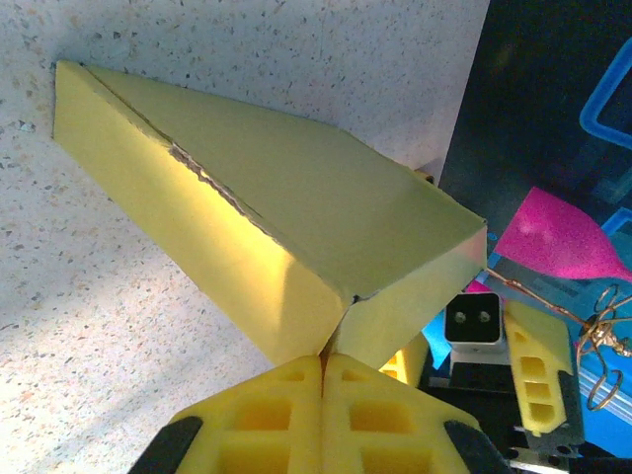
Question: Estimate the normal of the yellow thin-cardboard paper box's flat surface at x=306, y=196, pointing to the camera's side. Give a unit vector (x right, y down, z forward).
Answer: (0.42, -0.80, -0.42)

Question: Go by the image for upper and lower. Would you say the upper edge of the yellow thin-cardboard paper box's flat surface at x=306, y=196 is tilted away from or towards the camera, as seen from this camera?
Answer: Away from the camera

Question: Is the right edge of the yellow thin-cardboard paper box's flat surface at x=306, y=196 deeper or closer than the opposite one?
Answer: Deeper

